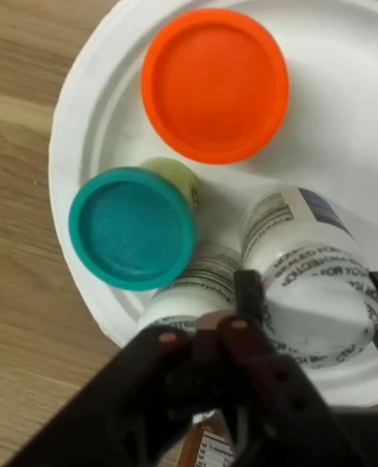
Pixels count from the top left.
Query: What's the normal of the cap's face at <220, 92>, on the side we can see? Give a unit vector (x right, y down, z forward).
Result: x=-0.26, y=0.37, z=-0.89
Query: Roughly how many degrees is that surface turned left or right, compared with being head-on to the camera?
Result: Left by 12 deg
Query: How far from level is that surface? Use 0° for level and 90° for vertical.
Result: 2 deg
